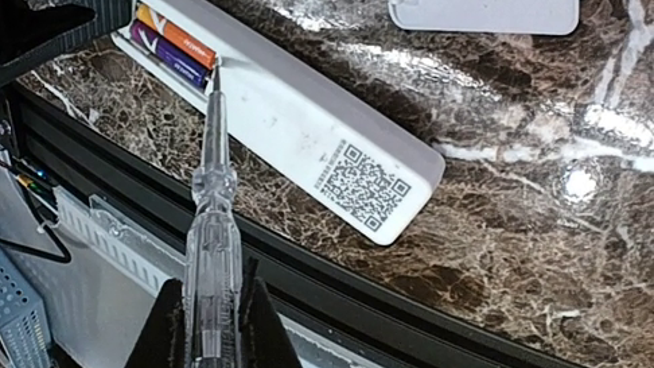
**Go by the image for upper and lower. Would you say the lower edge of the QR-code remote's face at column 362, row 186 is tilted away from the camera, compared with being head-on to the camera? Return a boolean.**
True

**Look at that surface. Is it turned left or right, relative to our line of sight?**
Left.

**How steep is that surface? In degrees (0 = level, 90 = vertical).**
1 degree.

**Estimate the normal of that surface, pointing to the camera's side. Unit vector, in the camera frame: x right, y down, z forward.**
(-0.44, 0.49, -0.75)

